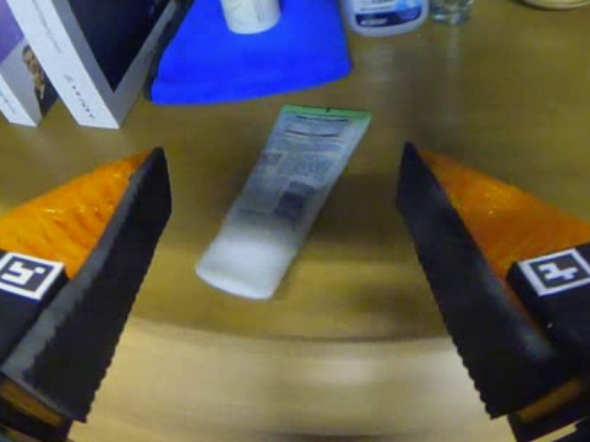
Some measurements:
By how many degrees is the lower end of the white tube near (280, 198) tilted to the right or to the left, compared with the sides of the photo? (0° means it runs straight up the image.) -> Left by 28 deg
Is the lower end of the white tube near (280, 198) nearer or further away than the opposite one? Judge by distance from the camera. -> Nearer
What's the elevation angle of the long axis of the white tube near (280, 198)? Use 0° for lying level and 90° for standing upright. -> 1 deg
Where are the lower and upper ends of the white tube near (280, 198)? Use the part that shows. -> (228, 292) and (329, 100)
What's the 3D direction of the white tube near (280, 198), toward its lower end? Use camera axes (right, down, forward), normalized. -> (-0.34, 0.86, -0.37)
